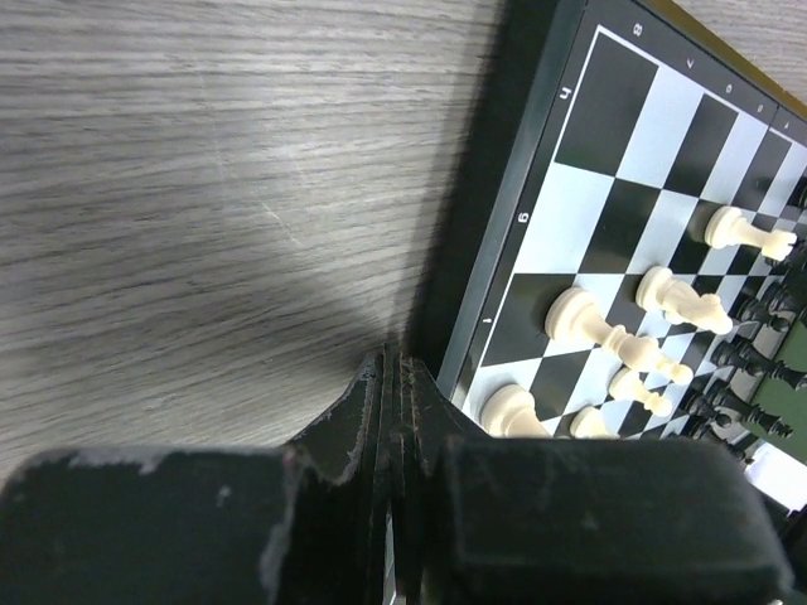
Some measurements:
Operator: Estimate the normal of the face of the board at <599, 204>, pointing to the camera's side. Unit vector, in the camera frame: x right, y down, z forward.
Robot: [0.55, 0.45, -0.70]
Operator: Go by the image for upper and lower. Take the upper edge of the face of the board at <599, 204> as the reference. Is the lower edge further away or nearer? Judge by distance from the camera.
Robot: further away
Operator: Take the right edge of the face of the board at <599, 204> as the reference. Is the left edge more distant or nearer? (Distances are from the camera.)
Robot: nearer
